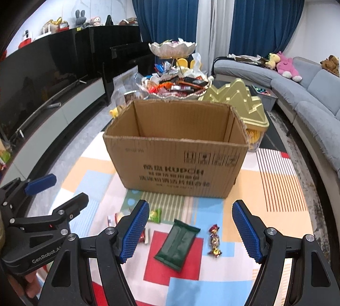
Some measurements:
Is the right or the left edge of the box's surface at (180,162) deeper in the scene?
Left.
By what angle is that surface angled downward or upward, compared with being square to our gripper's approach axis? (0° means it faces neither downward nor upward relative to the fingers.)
32° down.
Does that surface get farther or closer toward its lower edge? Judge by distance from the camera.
Farther.
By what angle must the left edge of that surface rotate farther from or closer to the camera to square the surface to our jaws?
Turn it 4° closer to the camera.
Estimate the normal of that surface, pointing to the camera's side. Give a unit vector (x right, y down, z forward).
[-0.18, 0.69, -0.70]
